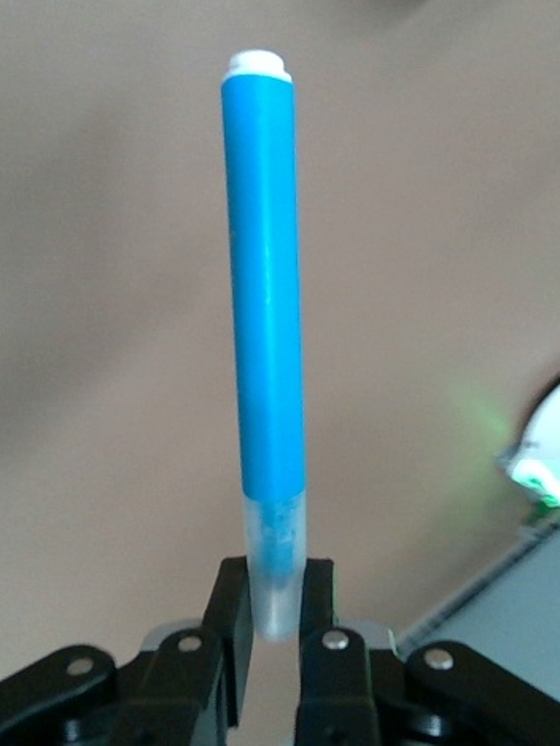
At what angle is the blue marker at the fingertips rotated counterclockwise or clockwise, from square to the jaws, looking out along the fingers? 0 degrees
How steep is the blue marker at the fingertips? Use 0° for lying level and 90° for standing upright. 21 degrees
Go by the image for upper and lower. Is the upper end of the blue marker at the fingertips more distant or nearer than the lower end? Nearer
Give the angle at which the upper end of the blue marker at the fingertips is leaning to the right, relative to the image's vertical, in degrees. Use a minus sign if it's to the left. -2
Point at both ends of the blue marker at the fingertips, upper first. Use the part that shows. (259, 51) and (278, 638)
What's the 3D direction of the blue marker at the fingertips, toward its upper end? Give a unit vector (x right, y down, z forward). [-0.03, -0.96, -0.28]
